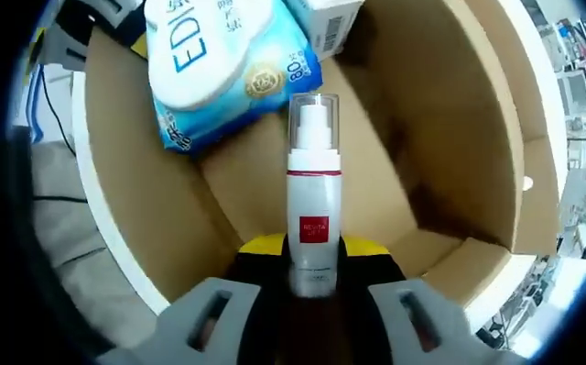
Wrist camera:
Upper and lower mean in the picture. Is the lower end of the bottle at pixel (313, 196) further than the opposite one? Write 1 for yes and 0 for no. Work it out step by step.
Ends: lower (314, 297); upper (312, 94)
Axis, upper to lower (right, down, forward): (0.01, 0.99, 0.10)
Result: 1
